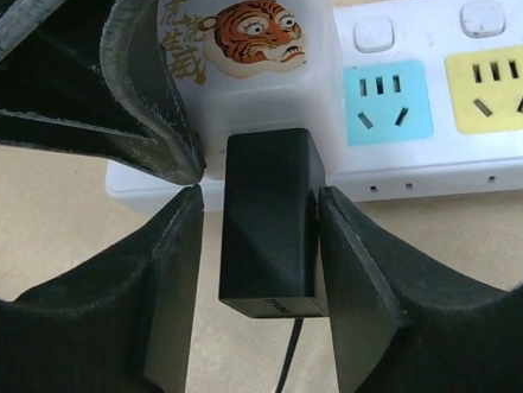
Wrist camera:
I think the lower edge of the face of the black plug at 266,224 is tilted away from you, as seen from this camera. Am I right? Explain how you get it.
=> Normal (right, down, forward): [-0.25, -0.31, -0.92]
Result: No.
